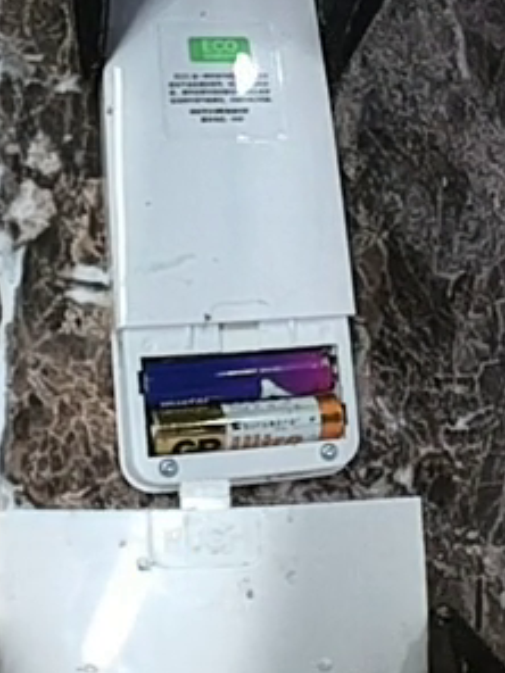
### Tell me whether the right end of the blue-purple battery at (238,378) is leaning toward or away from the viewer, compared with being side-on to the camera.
Away

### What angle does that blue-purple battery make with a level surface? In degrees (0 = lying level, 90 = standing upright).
1°

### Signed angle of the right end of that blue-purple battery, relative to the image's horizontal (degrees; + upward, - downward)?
5

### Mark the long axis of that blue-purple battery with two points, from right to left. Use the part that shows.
(335,369) and (142,386)

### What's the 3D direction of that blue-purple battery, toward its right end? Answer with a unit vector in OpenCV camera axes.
x=0.97, y=-0.08, z=0.24

